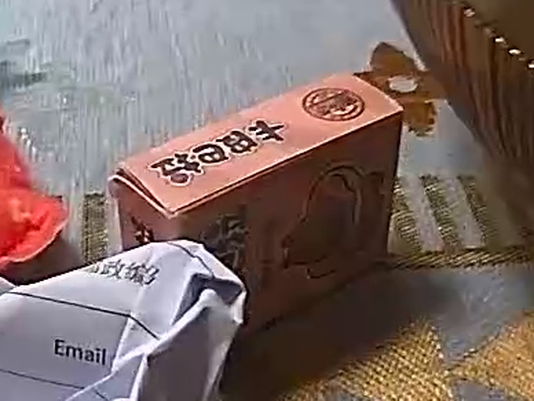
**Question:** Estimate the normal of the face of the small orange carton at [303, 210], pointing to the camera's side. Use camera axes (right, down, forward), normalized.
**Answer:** (0.61, 0.51, -0.60)

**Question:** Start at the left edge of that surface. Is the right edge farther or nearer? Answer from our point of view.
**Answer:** farther

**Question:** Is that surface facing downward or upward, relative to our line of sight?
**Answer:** downward

